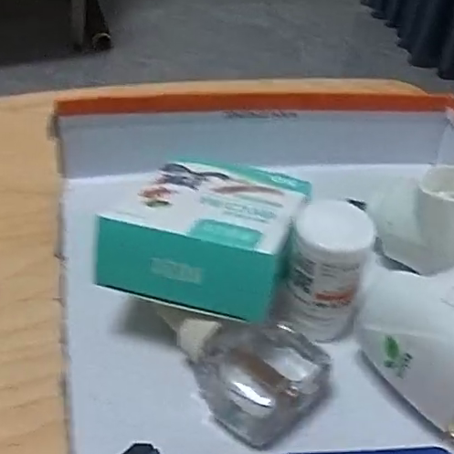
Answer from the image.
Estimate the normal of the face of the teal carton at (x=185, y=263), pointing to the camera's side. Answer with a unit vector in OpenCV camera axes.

[-0.24, 0.28, -0.93]

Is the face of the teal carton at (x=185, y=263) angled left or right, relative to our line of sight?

Left

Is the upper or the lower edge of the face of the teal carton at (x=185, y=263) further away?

The lower edge

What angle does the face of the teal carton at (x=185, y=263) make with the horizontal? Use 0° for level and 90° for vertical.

69°

